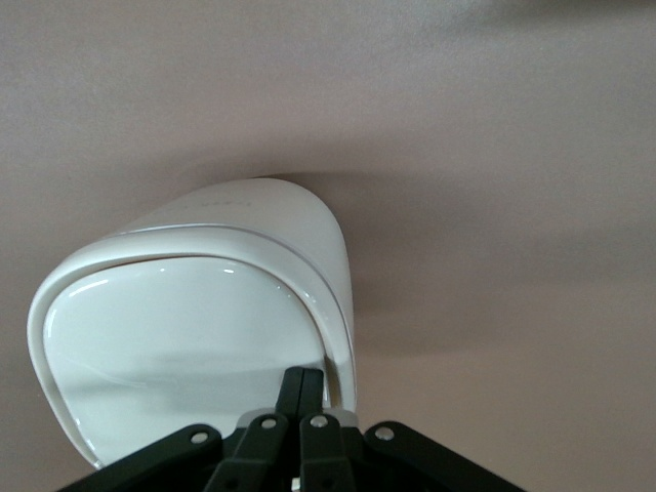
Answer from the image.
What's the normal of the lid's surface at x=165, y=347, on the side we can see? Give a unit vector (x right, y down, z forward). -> (-0.05, 0.34, -0.94)
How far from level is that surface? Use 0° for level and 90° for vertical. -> 2°.
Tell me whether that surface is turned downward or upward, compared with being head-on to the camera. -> Down.
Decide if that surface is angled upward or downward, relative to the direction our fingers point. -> Down.
